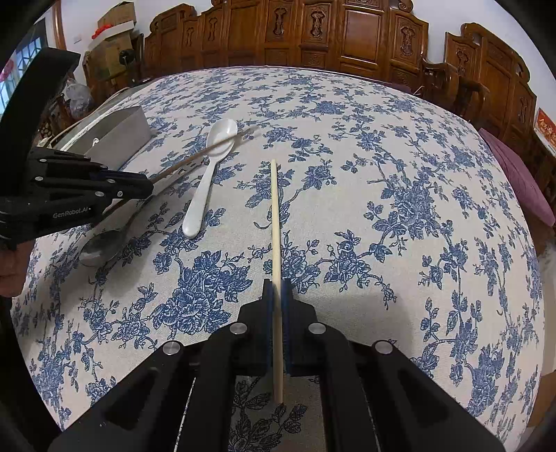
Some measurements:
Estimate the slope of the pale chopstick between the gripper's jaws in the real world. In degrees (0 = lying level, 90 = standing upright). 1°.
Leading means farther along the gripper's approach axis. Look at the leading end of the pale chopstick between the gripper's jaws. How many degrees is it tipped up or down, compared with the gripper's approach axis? Up by 40°.
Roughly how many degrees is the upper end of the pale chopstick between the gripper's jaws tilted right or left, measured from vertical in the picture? Left by 1°.
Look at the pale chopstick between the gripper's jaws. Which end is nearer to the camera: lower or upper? The lower end.
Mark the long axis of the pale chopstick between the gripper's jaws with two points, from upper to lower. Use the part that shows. column 274, row 159 and column 279, row 403
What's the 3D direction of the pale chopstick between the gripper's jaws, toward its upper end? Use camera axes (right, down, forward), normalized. [-0.02, -0.79, 0.61]
